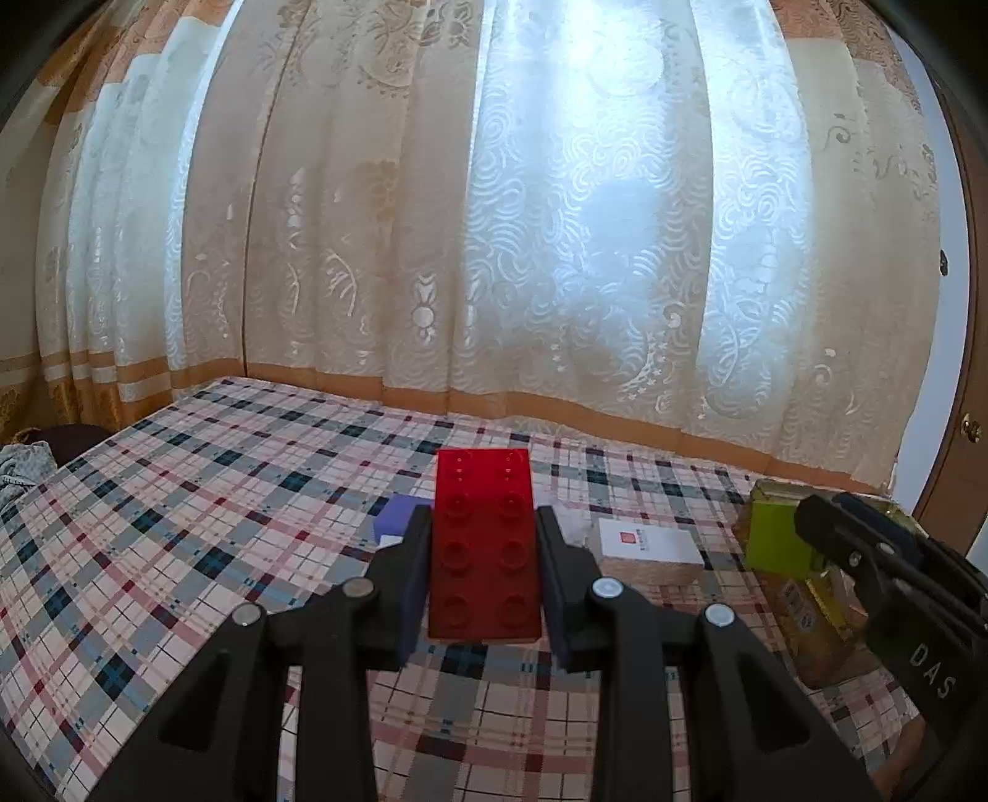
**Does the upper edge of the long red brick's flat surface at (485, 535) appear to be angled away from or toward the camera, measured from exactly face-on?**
Away.

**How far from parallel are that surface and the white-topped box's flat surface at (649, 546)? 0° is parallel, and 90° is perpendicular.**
30°.

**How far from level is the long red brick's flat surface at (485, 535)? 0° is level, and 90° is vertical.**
31°.

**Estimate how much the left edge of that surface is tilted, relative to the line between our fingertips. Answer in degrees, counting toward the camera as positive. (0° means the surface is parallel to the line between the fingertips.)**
-1

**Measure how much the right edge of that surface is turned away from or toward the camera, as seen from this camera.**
0°.

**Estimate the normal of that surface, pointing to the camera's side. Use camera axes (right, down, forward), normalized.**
[0.02, -0.63, -0.77]

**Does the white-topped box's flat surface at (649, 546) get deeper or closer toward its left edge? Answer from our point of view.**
Closer.

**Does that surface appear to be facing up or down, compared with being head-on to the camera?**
Up.

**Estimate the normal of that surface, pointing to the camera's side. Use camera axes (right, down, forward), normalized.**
[0.13, -0.93, -0.36]

